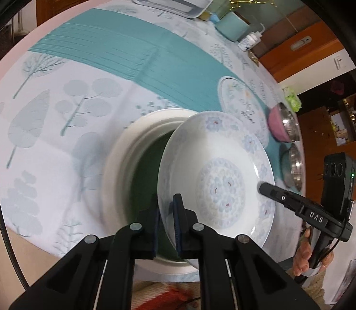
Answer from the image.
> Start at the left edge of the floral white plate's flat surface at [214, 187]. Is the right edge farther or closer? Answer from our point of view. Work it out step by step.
Normal (right, down, forward): x=0.43, y=-0.26, z=-0.86
Result: Farther
